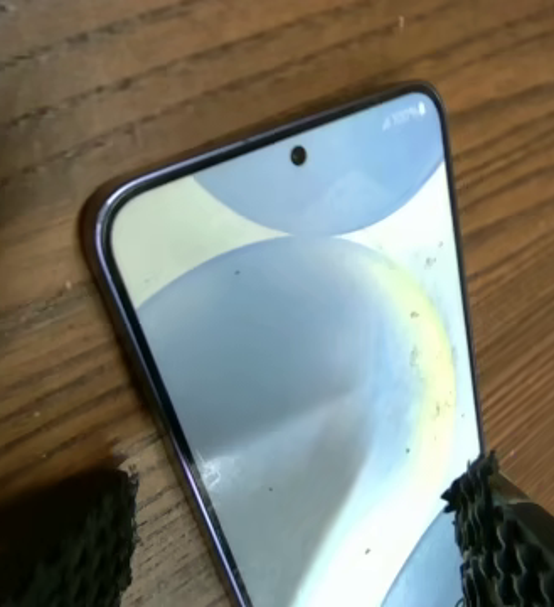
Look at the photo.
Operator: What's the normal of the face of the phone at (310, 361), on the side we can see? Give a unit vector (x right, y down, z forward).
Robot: (0.54, 0.22, -0.81)
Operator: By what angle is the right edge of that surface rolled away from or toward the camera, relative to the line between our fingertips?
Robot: away by 33 degrees
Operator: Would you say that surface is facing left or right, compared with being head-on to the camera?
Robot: right
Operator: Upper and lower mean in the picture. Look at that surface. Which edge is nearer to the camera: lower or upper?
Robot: upper
